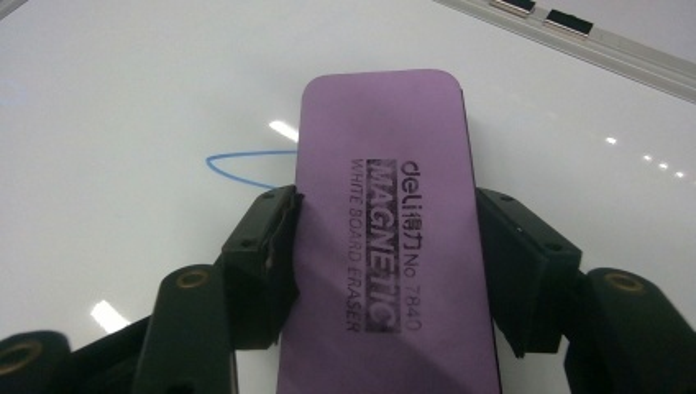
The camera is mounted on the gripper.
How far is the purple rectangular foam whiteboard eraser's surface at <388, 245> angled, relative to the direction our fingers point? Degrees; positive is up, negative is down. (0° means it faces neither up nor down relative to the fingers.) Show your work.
Normal (right, down, forward): (-0.12, -0.32, -0.94)
Fingers: (-0.01, -0.31, 0.95)
Result: 36

